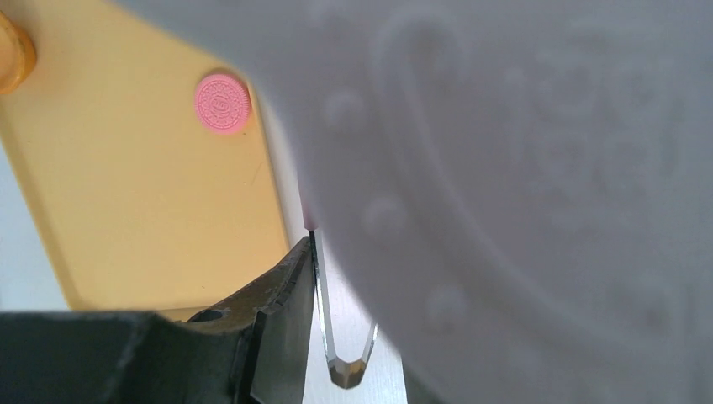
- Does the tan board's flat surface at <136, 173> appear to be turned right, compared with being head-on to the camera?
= No
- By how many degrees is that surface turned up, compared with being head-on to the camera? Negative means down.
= -15
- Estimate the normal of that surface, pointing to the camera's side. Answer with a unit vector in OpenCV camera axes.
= x=-0.12, y=0.27, z=-0.96
